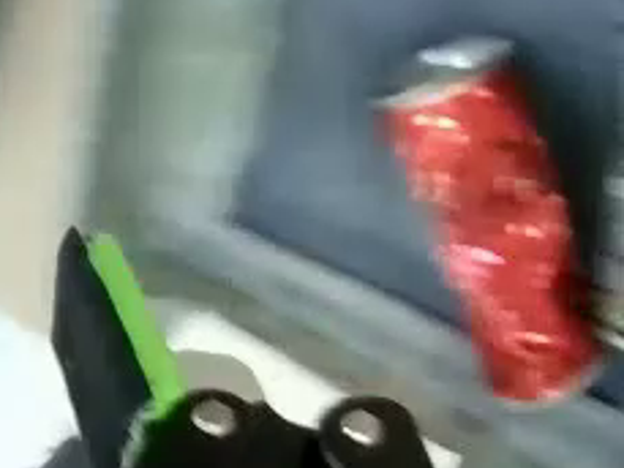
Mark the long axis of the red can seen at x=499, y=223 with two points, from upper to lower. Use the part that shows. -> x=433, y=48 and x=550, y=403
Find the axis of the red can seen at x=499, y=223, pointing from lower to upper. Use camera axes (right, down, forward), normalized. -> (-0.39, -0.87, -0.30)
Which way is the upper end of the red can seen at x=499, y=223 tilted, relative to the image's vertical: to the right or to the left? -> left
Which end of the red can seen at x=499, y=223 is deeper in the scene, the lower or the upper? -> lower
